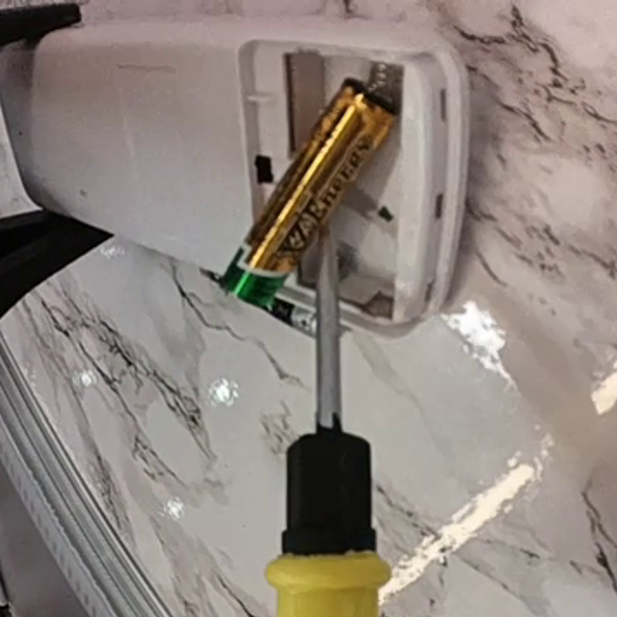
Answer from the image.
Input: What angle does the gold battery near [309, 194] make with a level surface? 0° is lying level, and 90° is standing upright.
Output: 13°
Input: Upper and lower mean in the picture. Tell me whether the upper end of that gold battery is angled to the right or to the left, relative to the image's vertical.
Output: Right
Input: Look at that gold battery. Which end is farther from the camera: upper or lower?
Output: Lower
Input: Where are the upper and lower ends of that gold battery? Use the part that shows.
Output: [378, 89] and [242, 300]
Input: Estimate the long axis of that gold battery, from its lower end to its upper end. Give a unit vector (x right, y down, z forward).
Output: [0.52, -0.75, -0.41]
